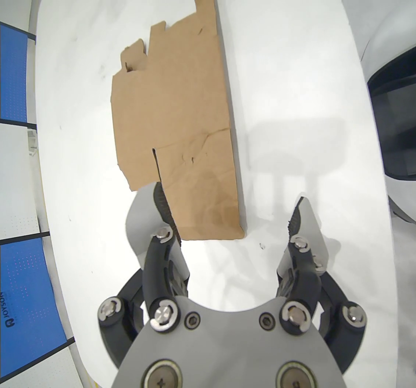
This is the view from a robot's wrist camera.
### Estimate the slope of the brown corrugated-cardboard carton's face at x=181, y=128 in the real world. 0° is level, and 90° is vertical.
2°

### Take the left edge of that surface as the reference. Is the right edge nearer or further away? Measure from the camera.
nearer

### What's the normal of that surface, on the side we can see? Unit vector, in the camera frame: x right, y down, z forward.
(-0.53, 0.08, -0.84)

